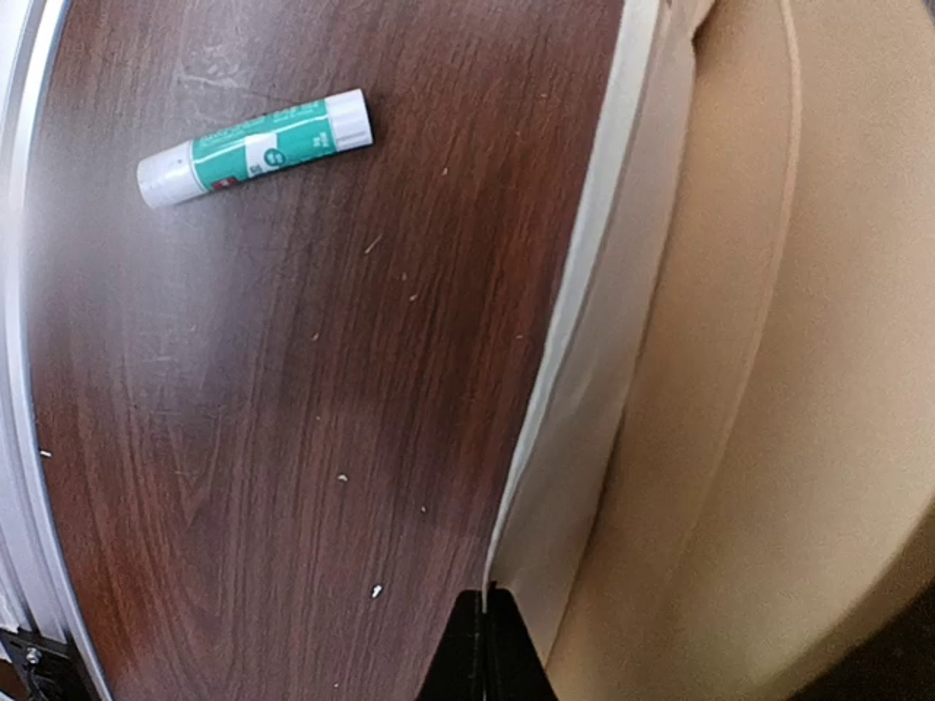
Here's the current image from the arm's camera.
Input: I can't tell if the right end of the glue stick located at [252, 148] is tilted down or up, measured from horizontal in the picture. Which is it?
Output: up
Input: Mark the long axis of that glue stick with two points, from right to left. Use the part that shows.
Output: [367, 116] and [140, 189]
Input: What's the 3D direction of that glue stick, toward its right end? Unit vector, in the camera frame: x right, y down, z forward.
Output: [0.95, -0.28, 0.14]
